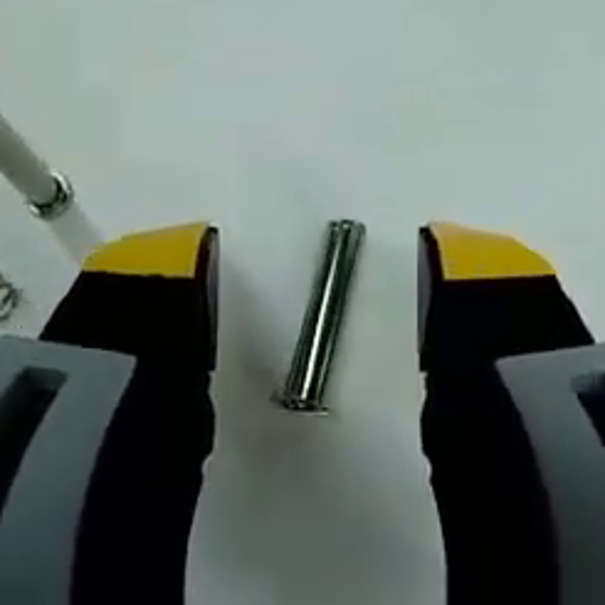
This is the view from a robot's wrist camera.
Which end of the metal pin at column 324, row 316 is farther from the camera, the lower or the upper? Upper
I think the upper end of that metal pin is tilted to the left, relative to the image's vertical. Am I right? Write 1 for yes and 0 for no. 0
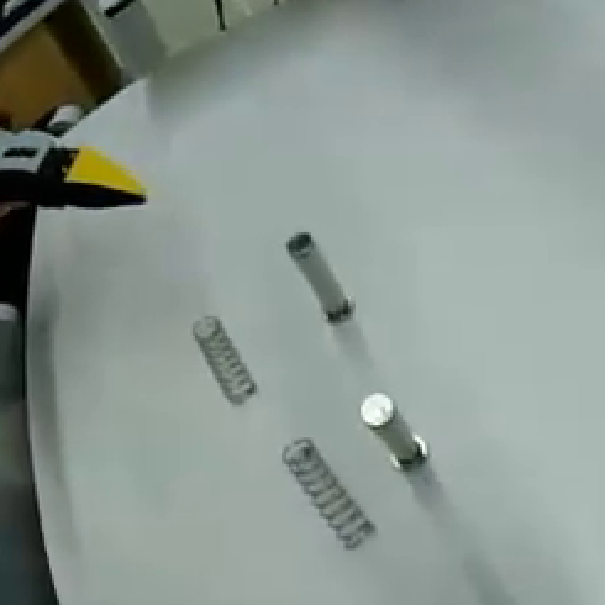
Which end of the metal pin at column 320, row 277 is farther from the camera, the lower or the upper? Lower
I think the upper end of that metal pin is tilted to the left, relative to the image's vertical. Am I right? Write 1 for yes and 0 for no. 1
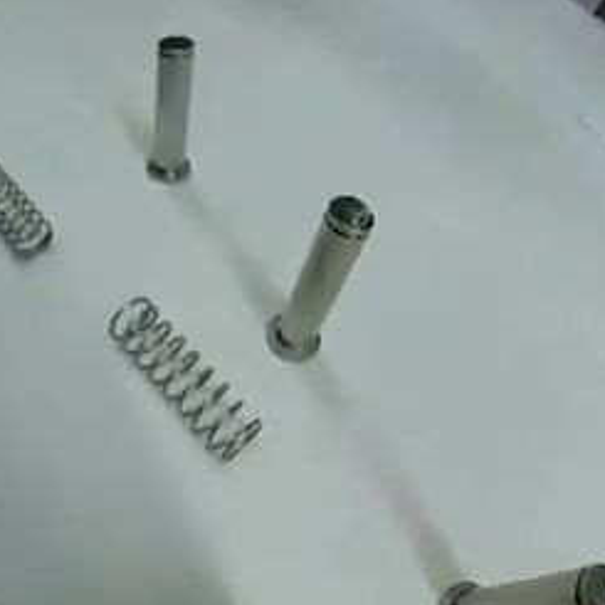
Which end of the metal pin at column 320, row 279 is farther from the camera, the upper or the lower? Lower
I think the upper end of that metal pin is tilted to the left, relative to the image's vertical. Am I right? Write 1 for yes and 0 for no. 0
